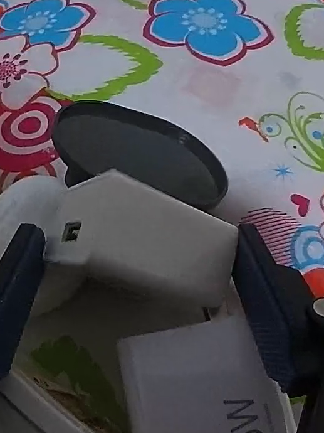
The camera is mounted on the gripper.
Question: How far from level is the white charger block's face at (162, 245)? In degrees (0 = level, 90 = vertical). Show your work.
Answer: Normal (right, down, forward): [0.52, -0.14, -0.84]
Up: [-0.02, -0.47, -0.88]
Result: 37°

